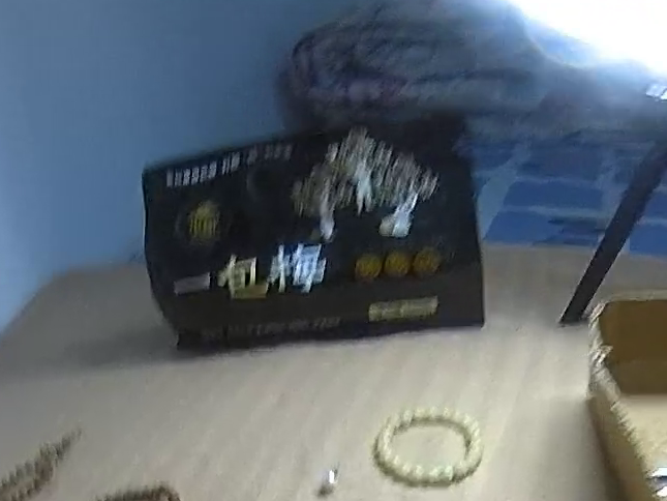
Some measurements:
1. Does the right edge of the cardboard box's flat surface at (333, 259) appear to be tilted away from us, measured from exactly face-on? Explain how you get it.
Normal (right, down, forward): [-0.19, -0.02, -0.98]
Result: No
